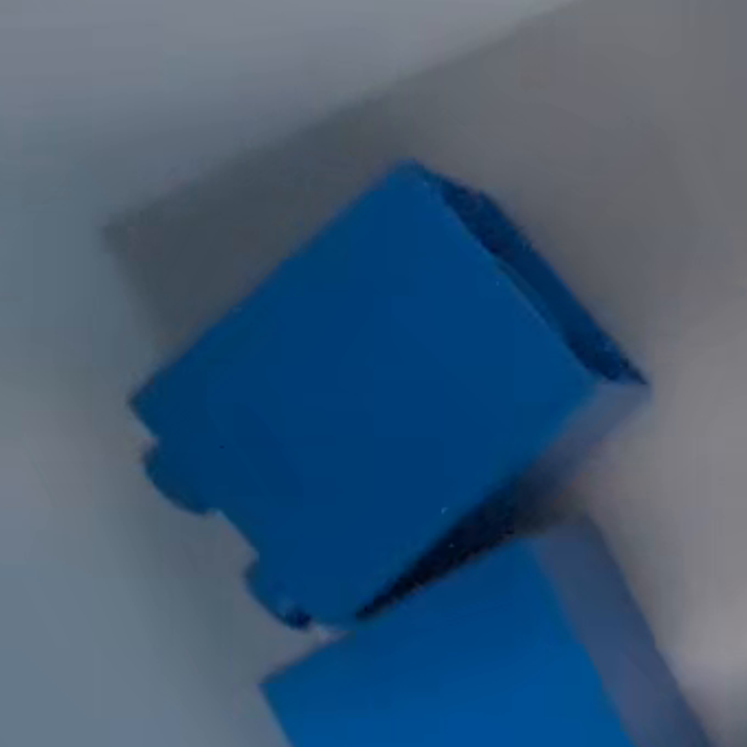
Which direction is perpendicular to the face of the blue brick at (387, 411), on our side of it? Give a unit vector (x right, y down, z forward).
[-0.37, 0.04, -0.93]
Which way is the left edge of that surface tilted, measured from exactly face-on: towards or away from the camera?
away from the camera
